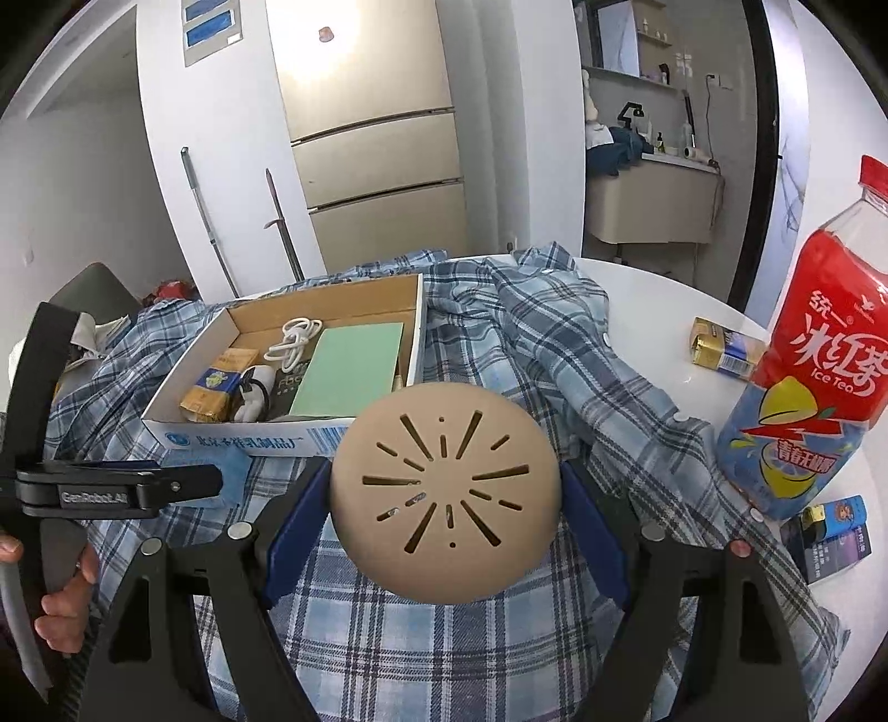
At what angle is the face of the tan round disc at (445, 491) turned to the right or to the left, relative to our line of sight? Left by 1 degree
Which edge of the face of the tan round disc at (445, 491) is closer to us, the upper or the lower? Lower
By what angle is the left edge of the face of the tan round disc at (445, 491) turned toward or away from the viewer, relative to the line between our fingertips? Away by 2 degrees
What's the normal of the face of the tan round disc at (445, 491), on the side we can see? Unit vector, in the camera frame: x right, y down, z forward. (-0.03, -0.59, -0.81)
